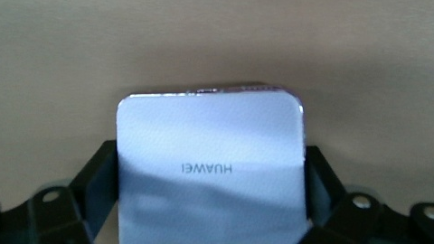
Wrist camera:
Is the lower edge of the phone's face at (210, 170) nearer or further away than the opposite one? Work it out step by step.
Normal (right, down, forward): [-0.12, 0.16, -0.98]
Result: further away

